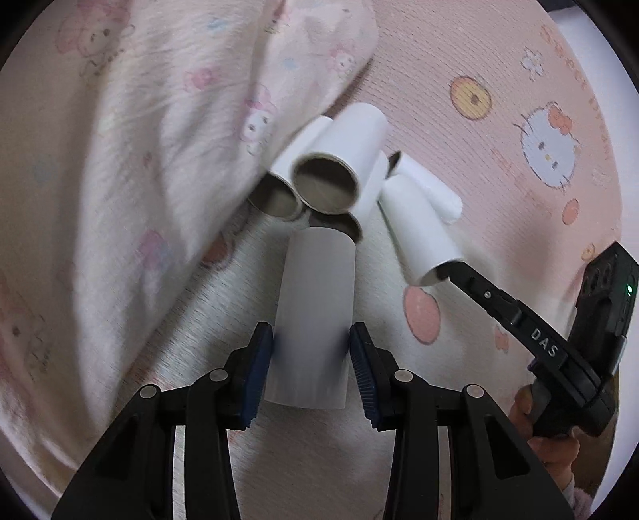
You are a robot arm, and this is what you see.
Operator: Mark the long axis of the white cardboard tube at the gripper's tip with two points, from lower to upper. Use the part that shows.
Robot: (303, 407) and (323, 227)
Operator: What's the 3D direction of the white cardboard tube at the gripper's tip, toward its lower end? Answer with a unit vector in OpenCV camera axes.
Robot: (-0.10, 0.88, -0.46)
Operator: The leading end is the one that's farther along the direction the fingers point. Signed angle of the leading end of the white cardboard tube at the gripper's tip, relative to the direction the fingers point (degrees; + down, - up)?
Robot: -49
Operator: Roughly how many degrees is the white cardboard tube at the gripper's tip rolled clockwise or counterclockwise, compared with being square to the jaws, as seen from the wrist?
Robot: 8 degrees clockwise.
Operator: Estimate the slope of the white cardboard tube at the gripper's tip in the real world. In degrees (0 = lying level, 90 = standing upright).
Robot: 1 degree.
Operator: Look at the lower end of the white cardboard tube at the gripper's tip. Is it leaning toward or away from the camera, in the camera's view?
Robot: Toward.
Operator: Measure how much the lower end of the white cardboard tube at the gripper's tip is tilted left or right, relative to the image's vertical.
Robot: 6 degrees left.
